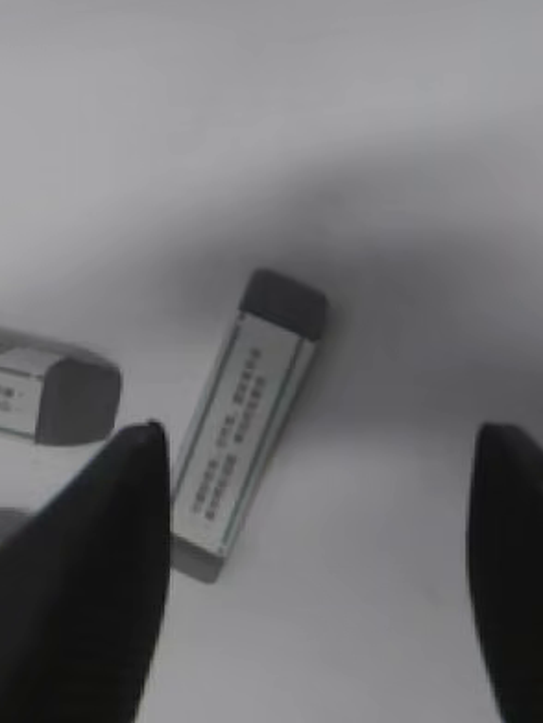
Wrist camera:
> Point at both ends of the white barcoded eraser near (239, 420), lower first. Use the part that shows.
(183, 573) and (291, 279)
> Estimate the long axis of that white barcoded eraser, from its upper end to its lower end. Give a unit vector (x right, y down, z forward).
[-0.33, 0.90, 0.29]
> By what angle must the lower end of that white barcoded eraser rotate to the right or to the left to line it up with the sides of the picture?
Turn it 20 degrees right
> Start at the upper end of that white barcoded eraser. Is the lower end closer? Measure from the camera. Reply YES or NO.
NO
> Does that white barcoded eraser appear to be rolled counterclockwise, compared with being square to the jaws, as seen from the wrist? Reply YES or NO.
NO
